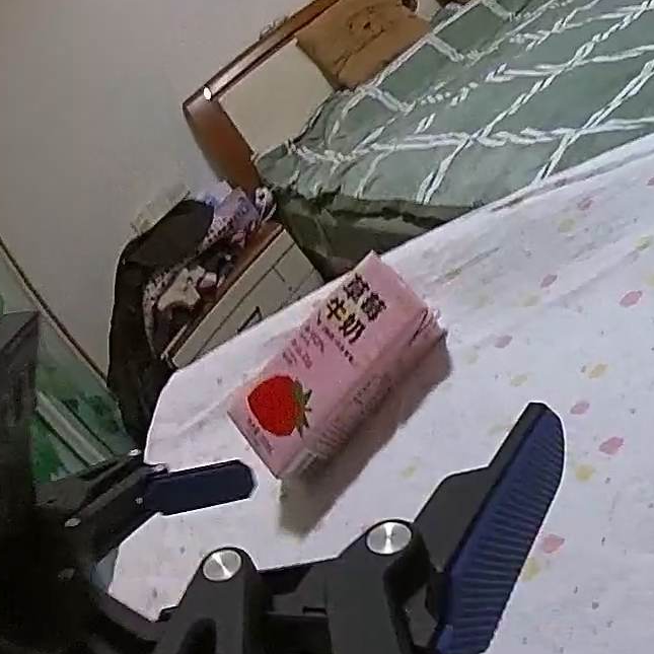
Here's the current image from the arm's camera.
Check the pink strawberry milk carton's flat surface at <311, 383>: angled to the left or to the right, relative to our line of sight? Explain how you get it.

Normal (right, down, forward): x=-0.25, y=-0.36, z=-0.90
Result: Left.

